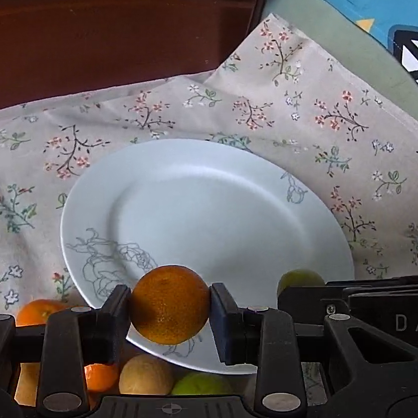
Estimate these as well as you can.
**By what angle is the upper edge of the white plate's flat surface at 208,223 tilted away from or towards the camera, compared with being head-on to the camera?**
away by 42°

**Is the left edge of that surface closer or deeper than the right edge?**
closer

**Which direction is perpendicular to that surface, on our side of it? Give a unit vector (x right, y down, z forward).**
(0.25, -0.68, -0.69)

